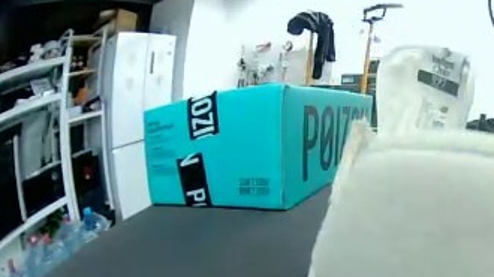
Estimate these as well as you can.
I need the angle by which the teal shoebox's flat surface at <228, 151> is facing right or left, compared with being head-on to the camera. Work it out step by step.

Normal (right, down, forward): [-0.57, 0.12, -0.81]
Result: 38 degrees left.

